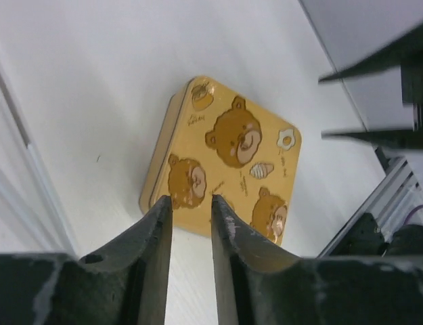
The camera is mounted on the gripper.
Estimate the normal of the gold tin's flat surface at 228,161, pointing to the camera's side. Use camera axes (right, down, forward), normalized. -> [0.49, -0.14, -0.86]
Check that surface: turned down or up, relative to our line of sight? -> Up
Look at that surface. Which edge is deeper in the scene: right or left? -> Right
